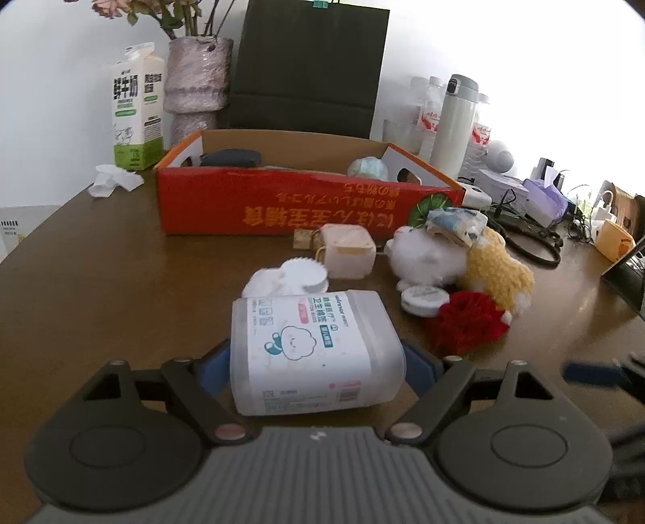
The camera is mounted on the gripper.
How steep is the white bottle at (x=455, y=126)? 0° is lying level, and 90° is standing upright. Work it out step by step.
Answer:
Ends: upper (x=466, y=76); lower (x=442, y=175)
Axis, lower to upper (right, down, forward): (0.12, -0.81, -0.57)
Up: (0.14, -0.82, -0.56)
Result: 89°
